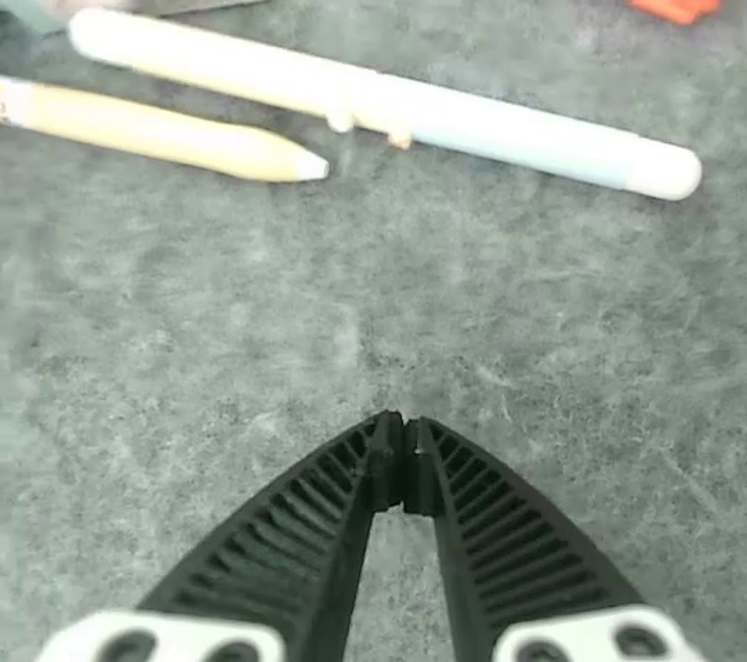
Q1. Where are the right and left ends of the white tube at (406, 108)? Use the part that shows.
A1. (699, 181) and (69, 24)

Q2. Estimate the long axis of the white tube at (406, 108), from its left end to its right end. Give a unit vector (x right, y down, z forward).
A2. x=0.94, y=0.27, z=-0.20

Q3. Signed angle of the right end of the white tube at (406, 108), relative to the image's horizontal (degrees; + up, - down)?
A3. -14

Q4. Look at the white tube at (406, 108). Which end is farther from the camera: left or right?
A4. The left end.

